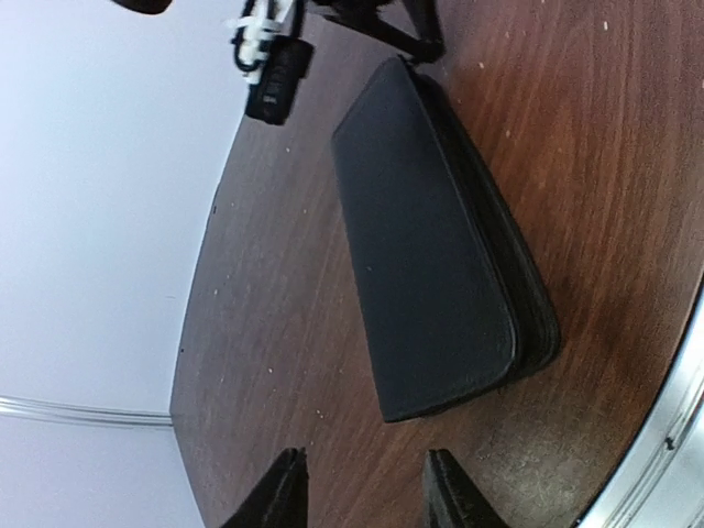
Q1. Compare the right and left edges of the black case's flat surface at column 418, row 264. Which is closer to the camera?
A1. the right edge

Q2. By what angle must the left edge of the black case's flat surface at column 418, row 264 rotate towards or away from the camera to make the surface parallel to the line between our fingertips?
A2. turn it 55 degrees towards the camera

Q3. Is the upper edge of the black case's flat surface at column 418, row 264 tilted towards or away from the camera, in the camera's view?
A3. away from the camera

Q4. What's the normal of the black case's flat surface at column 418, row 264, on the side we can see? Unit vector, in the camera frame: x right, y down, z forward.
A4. (-0.84, -0.15, -0.52)

